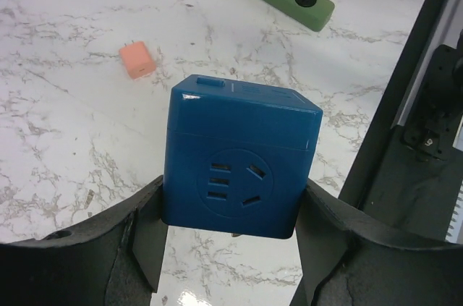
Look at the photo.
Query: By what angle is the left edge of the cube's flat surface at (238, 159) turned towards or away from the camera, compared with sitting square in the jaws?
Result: 2° towards the camera
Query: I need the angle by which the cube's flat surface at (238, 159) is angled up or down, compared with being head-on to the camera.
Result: 21° down
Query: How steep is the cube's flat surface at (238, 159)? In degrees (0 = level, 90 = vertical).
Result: 36°
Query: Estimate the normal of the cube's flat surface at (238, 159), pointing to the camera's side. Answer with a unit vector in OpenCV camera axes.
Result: x=0.01, y=0.33, z=-0.94
